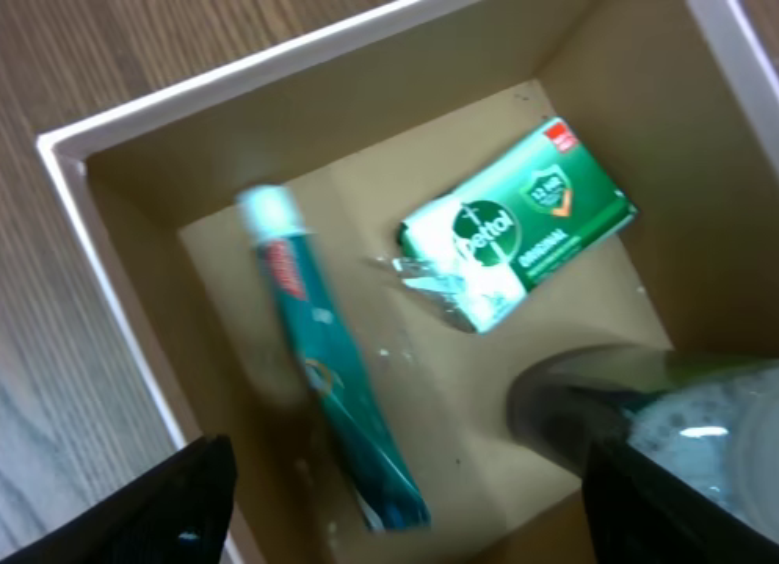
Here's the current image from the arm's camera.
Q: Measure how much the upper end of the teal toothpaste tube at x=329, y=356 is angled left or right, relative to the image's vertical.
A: Left by 23 degrees.
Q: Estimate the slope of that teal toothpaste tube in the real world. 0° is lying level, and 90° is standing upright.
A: 4 degrees.
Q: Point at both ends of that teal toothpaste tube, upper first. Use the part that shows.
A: x=258, y=186 and x=405, y=535
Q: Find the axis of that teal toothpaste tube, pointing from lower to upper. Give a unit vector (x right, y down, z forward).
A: (-0.38, -0.92, -0.02)
